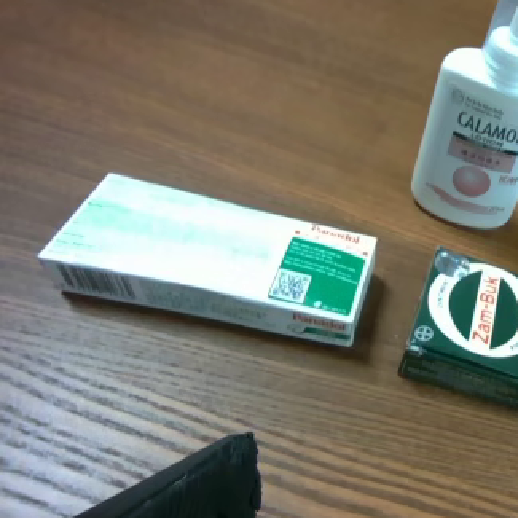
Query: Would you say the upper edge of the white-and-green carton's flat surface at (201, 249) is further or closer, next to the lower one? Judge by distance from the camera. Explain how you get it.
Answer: Normal (right, down, forward): (-0.08, -0.62, -0.78)
Result: further
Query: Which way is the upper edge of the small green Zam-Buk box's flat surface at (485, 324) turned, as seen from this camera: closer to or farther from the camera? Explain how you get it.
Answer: Normal (right, down, forward): (-0.01, -0.66, -0.75)
Result: farther
